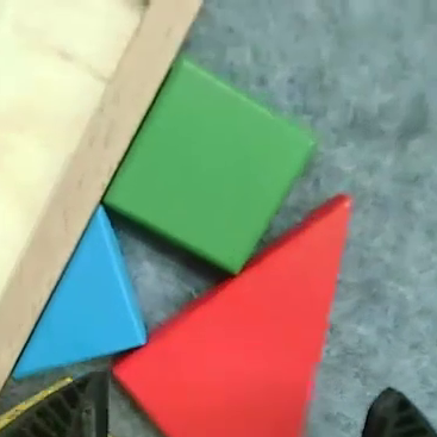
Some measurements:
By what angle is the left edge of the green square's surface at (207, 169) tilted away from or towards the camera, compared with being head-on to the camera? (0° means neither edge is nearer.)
Towards by 7°
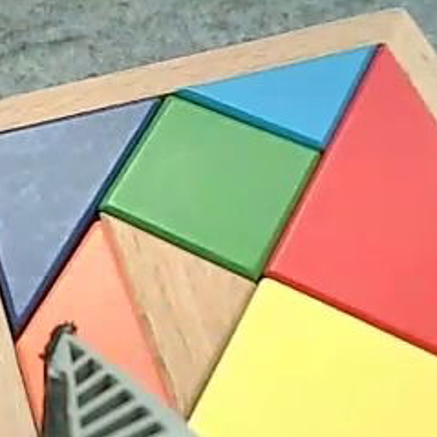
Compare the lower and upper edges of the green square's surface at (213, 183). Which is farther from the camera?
Upper
